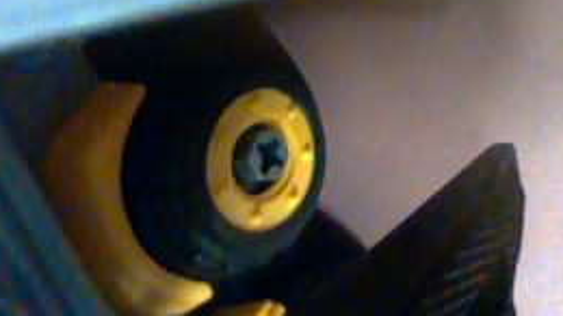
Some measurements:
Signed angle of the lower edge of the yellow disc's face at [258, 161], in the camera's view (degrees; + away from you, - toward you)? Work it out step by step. Normal (right, down, forward): [0.66, -0.02, -0.75]
Result: -1
